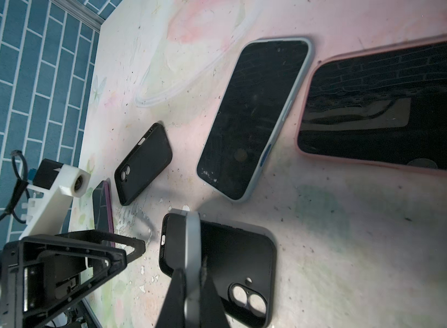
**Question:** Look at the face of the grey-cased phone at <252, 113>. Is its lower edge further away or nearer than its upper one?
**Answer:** nearer

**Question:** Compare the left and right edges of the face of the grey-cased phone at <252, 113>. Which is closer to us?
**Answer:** right

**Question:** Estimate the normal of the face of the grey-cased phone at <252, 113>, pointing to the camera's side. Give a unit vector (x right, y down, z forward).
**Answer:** (-0.54, -0.15, -0.83)

